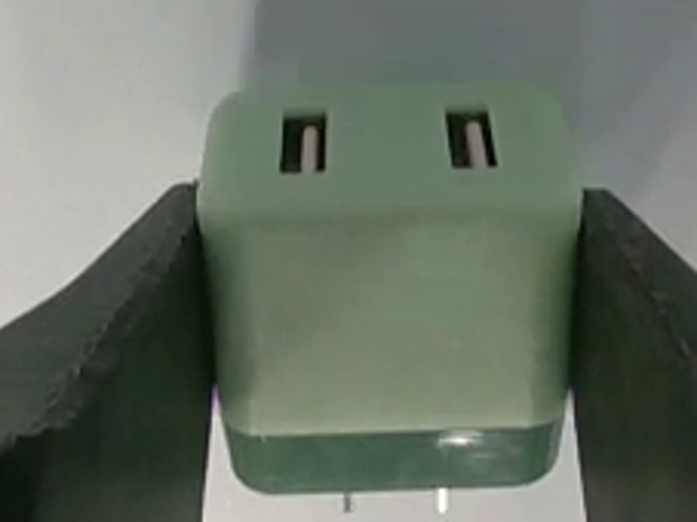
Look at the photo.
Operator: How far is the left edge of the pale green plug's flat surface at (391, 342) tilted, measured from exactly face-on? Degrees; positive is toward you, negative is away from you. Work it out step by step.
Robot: Normal (right, down, forward): [-0.04, 0.52, -0.86]
Result: -1
